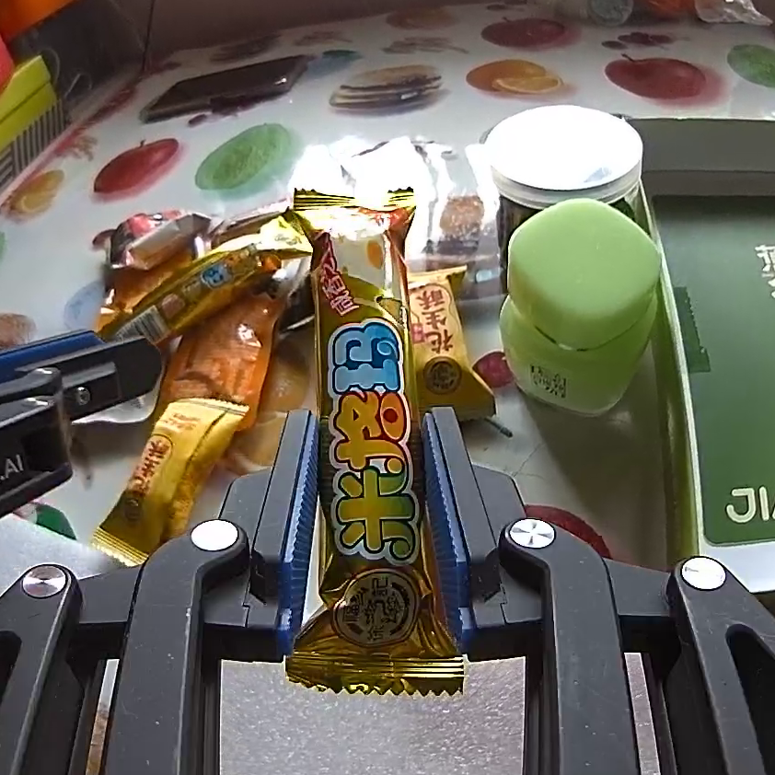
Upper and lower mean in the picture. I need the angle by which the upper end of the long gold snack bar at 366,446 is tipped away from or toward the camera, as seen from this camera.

21° away

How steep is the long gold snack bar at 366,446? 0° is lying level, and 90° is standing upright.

14°

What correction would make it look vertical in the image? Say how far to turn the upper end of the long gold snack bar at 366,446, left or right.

Turn it 3° right

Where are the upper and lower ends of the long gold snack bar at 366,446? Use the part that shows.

353,189 and 380,698

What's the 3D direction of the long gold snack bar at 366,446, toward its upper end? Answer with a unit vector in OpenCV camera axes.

[-0.07, -0.92, 0.39]

